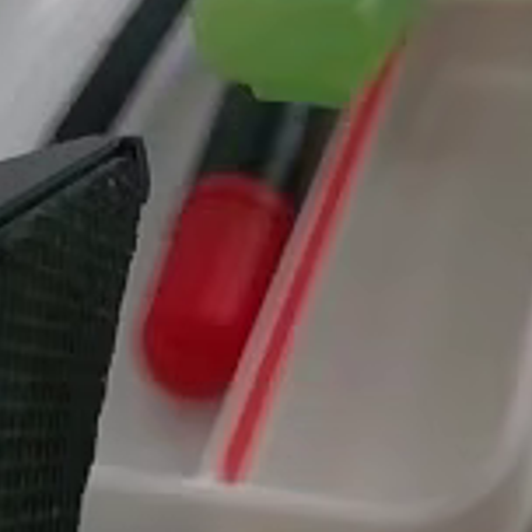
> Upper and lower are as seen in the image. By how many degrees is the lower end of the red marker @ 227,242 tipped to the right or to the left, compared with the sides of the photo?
Left by 20°
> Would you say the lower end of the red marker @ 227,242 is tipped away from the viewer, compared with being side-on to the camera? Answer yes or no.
No
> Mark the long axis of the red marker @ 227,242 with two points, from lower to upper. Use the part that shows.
172,394 and 282,94
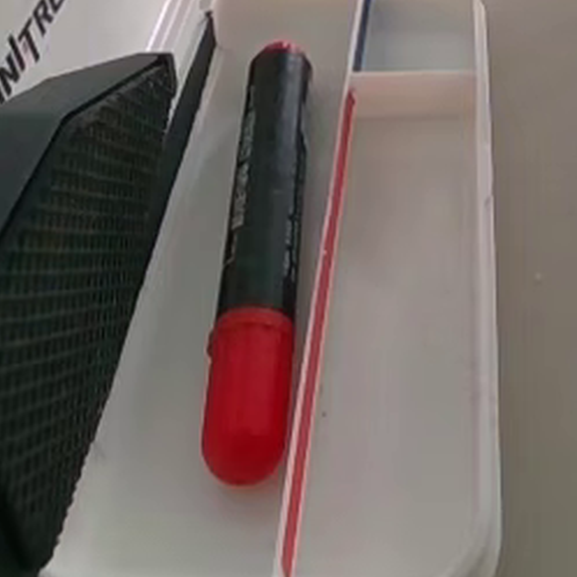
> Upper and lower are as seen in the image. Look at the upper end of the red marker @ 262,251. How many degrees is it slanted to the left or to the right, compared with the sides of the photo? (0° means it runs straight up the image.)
Right by 6°
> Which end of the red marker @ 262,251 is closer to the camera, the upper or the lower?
Lower
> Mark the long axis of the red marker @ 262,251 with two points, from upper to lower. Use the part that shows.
283,42 and 239,483
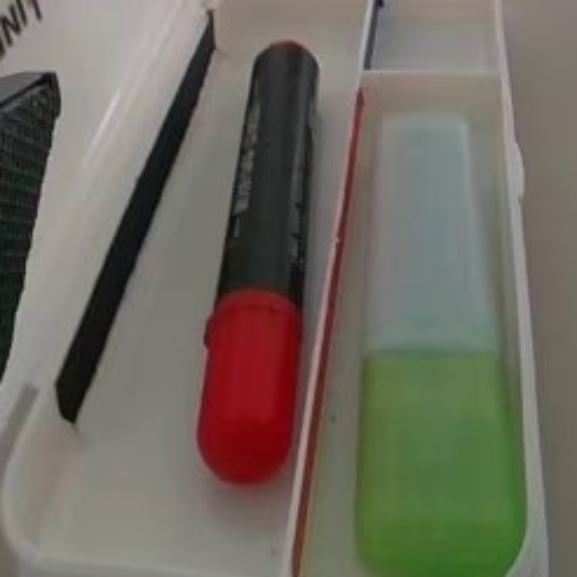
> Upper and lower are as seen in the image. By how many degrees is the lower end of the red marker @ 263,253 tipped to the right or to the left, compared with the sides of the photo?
Left by 7°
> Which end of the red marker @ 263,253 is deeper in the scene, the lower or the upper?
Upper
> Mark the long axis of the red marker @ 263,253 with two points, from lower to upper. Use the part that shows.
237,484 and 288,42
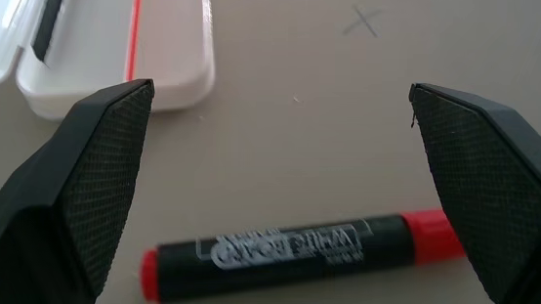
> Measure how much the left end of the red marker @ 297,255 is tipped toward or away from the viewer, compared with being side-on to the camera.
Toward by 8°
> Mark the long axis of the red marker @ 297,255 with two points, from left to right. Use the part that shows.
141,275 and 457,232
